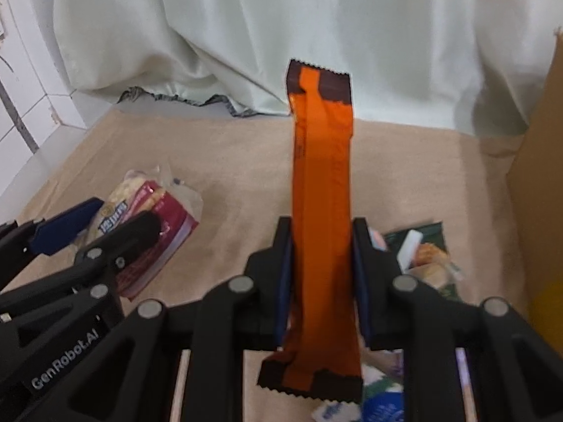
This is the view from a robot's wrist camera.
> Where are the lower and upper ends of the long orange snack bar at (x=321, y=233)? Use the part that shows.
(x=321, y=403) and (x=322, y=60)
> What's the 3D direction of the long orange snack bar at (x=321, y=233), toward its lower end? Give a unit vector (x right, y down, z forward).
[-0.06, 0.94, -0.34]
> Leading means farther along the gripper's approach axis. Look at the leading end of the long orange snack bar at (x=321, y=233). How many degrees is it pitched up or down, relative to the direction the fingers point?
Up by 43°.
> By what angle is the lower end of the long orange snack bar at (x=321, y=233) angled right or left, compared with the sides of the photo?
0°.
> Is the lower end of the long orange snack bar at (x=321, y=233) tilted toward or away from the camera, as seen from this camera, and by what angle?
Toward by 22°.
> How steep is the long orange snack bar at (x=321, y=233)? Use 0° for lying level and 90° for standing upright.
16°.
